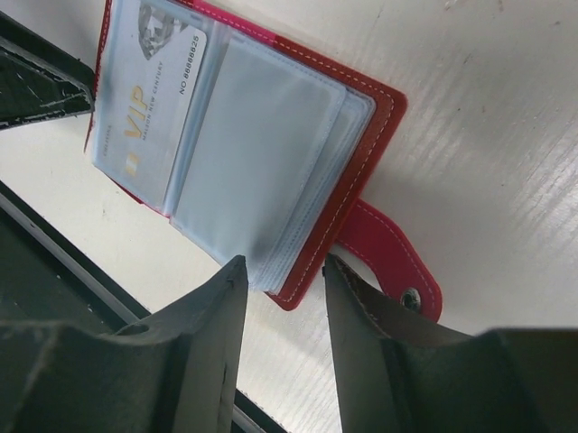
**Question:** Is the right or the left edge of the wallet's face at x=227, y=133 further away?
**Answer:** left

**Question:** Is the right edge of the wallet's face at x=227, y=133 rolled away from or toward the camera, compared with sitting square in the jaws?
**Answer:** toward

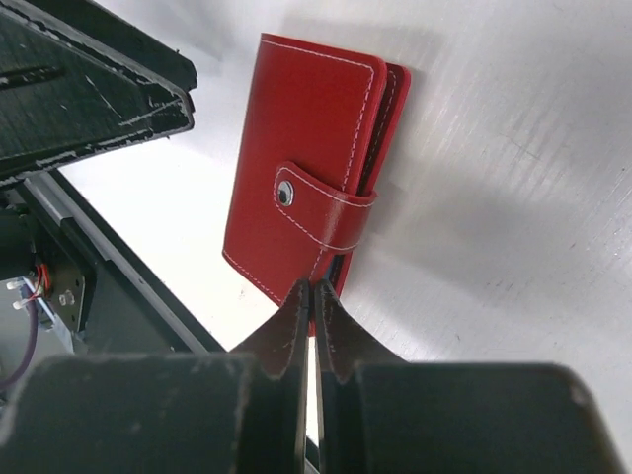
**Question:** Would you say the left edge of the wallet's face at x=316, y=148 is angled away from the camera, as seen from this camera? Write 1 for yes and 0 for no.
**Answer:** 1

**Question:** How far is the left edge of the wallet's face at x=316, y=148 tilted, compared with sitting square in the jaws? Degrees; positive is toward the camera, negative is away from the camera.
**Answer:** -46

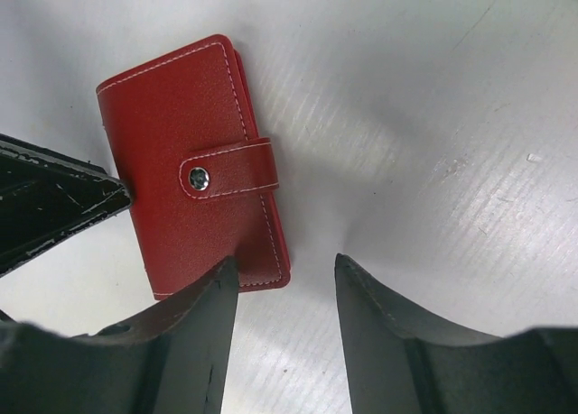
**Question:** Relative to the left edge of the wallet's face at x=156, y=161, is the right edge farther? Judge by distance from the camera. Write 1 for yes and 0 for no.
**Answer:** 0

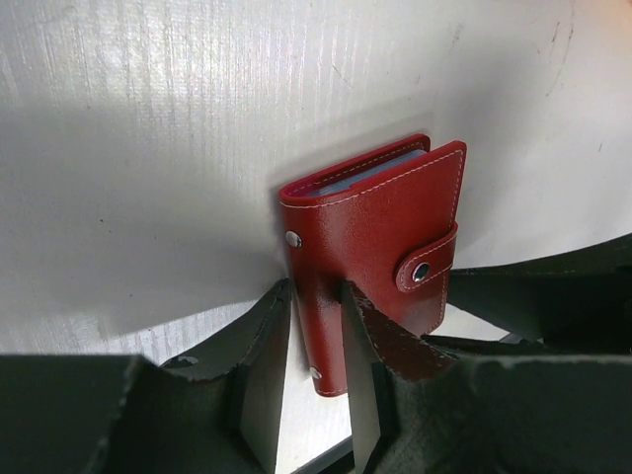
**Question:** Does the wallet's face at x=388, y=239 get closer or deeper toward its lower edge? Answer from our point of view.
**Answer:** deeper

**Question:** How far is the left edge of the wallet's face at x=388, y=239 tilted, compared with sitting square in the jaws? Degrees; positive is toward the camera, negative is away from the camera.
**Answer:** 34

